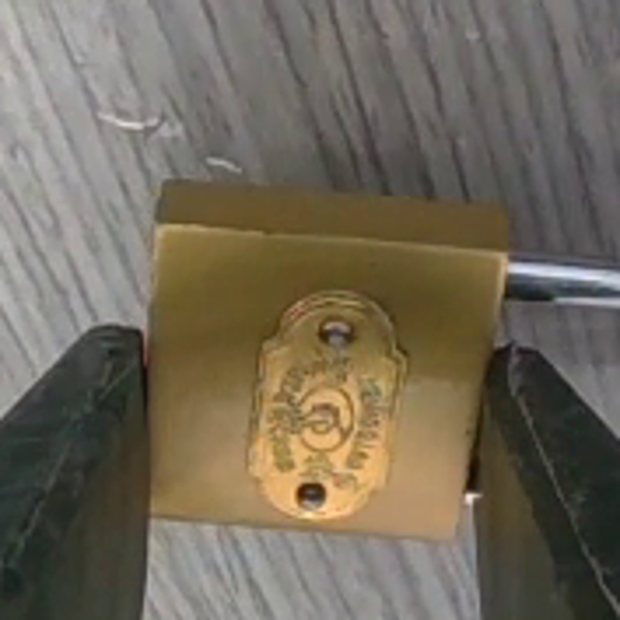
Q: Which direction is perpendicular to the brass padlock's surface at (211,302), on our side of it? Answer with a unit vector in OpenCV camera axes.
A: [-0.06, 0.40, -0.92]
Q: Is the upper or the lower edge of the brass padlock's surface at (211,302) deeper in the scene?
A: the lower edge
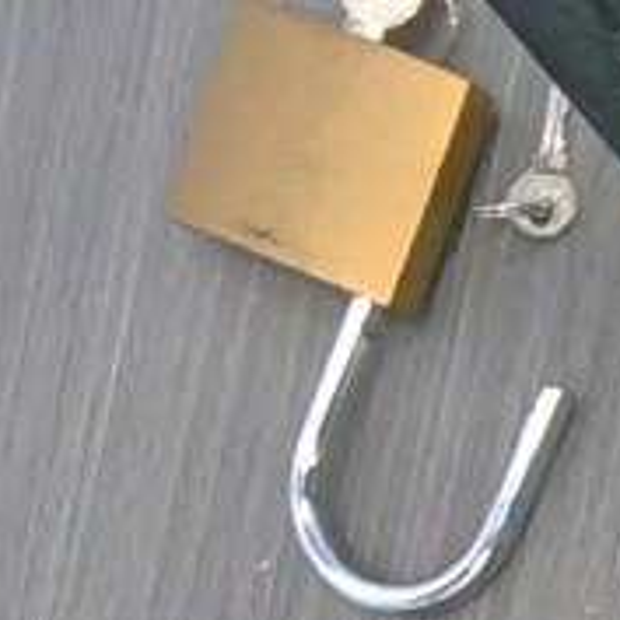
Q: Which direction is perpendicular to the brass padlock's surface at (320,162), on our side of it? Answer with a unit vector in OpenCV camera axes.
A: [-0.61, -0.28, -0.74]
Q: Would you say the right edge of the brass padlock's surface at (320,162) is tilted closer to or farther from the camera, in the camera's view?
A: closer to the camera
